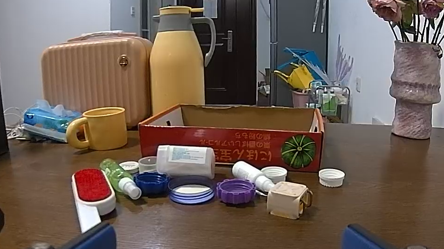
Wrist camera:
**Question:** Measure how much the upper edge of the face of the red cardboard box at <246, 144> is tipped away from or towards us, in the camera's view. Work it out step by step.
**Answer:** Normal (right, down, forward): (-0.21, 0.27, -0.94)
Result: towards by 19°

